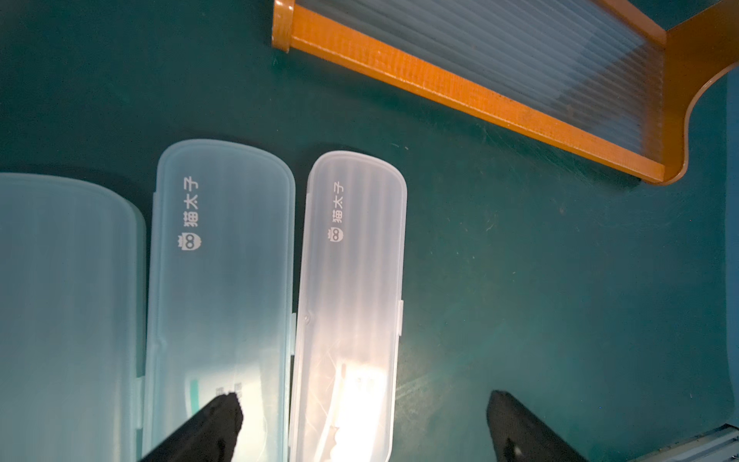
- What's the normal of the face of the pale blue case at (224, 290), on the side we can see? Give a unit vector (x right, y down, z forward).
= x=0.42, y=-0.05, z=-0.90
